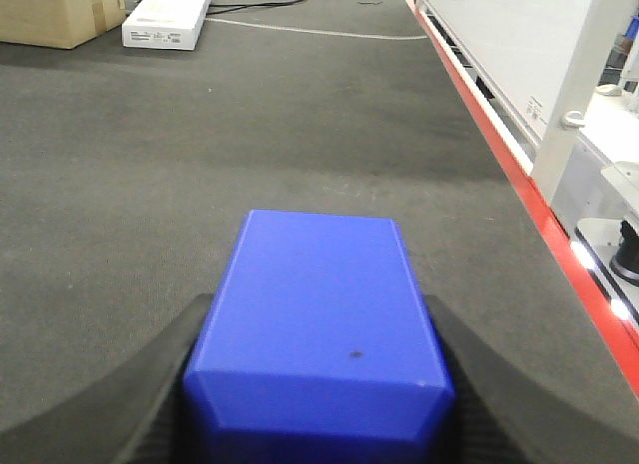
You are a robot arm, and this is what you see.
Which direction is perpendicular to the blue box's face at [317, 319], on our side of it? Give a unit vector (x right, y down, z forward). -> (0.07, -0.86, -0.50)
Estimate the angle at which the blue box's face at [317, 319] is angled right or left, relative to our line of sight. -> right by 6°
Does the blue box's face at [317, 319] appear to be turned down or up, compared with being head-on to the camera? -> up
